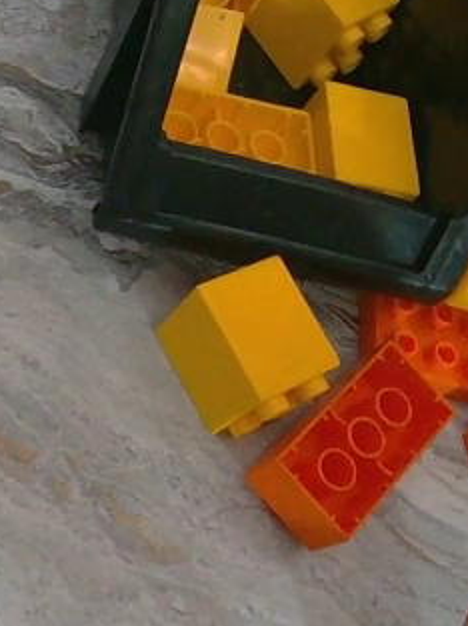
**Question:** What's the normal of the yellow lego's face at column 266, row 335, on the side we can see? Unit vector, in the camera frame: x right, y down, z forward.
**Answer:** [0.45, -0.42, -0.79]

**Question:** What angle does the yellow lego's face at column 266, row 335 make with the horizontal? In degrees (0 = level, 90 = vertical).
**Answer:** 1°.

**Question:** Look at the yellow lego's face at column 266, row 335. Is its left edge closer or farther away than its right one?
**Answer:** Closer.

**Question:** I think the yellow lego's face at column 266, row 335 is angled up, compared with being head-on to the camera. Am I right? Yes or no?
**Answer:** Yes.

